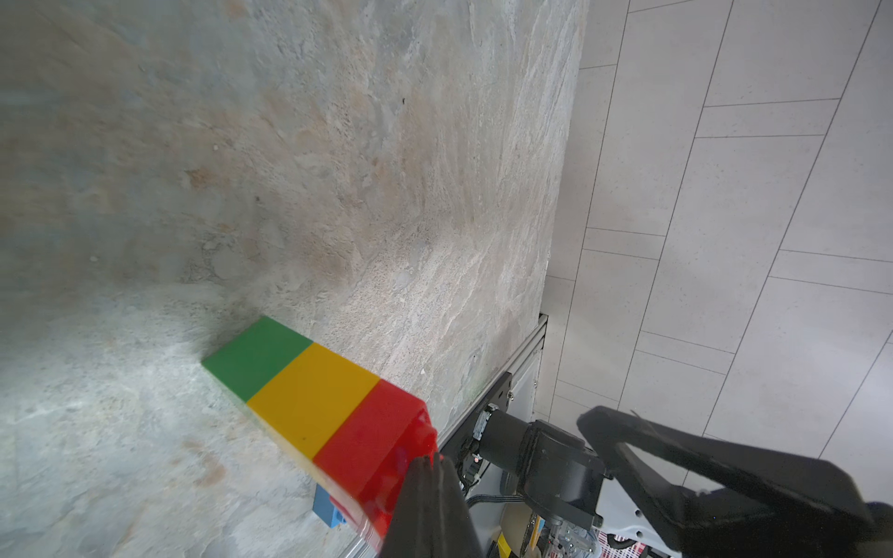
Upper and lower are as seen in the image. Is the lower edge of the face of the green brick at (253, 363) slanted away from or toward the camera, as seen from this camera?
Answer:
toward the camera
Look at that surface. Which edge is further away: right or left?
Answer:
the left edge
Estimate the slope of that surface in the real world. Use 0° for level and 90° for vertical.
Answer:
88°
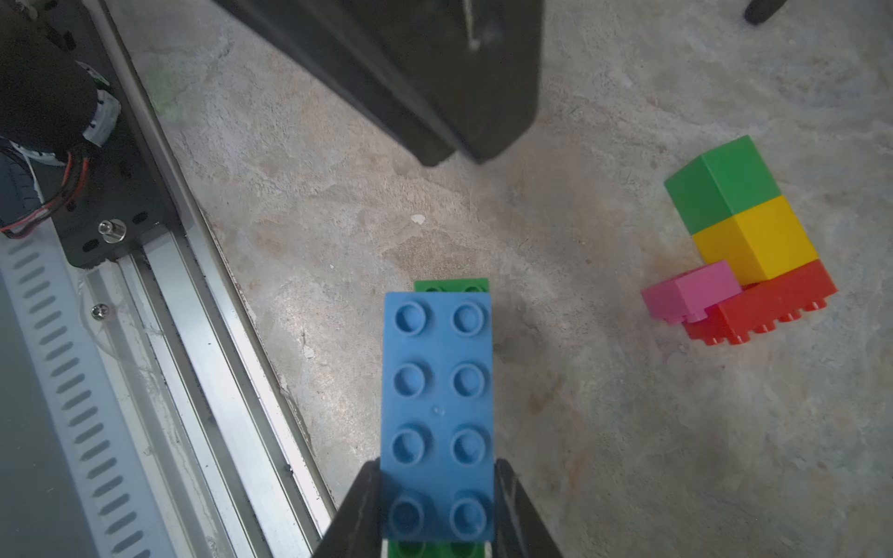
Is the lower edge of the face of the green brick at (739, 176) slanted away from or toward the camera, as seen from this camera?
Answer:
toward the camera
